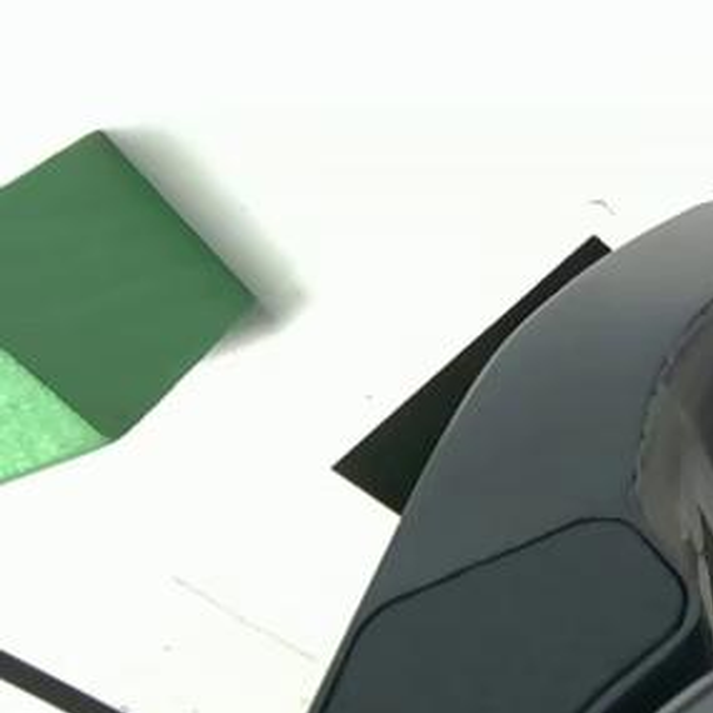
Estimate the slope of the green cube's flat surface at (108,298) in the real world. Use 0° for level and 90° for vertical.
89°

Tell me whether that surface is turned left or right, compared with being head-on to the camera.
right

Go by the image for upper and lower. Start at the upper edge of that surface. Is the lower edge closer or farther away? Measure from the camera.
closer

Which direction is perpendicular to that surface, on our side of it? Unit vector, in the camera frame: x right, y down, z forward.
x=0.65, y=-0.21, z=-0.73

